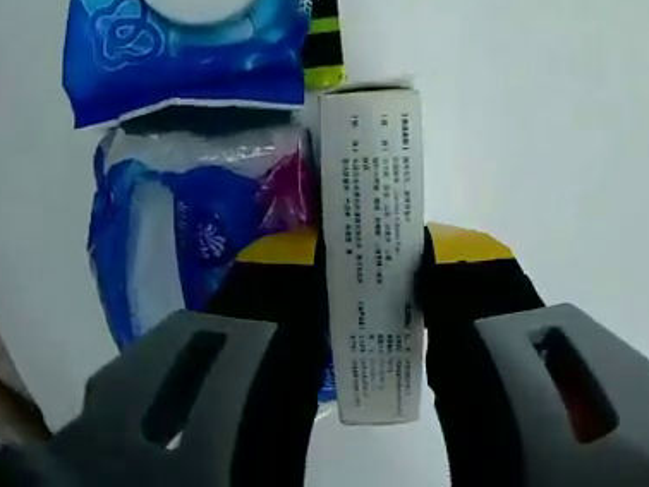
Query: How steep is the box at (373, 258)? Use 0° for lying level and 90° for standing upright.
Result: 9 deg
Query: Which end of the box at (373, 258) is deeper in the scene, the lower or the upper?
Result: The lower end
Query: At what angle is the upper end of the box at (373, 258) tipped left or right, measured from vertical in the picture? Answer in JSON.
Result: {"direction": "left", "degrees": 2}
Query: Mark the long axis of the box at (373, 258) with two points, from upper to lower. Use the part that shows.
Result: (367, 88) and (379, 423)
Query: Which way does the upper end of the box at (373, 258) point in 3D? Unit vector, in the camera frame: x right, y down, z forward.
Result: [-0.02, -0.99, -0.15]
